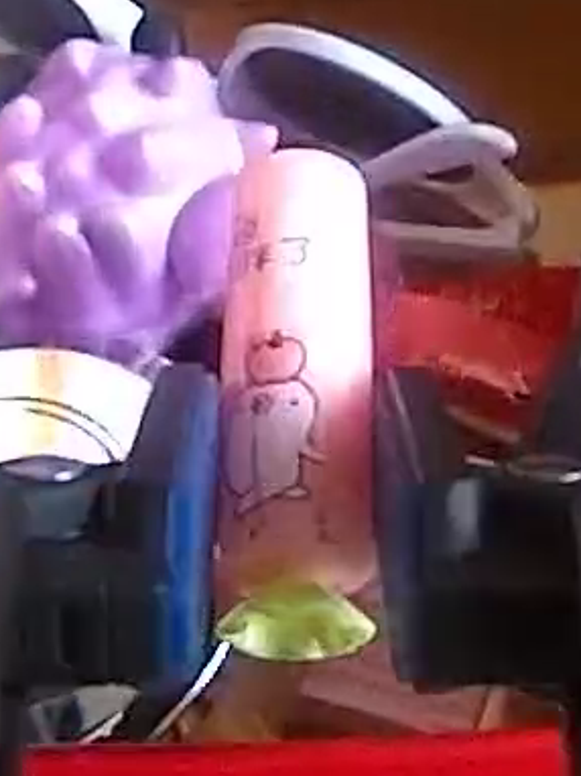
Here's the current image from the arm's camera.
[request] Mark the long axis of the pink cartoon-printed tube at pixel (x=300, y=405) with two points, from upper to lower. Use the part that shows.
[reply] (x=307, y=150) and (x=293, y=659)
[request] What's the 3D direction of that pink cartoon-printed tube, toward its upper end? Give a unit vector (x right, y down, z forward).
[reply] [0.03, -0.85, 0.53]
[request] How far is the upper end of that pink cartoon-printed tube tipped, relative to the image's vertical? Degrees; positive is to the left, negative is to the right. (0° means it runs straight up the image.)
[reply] -2
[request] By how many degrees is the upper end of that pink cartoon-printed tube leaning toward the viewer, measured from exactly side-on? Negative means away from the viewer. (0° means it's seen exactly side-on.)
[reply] -32
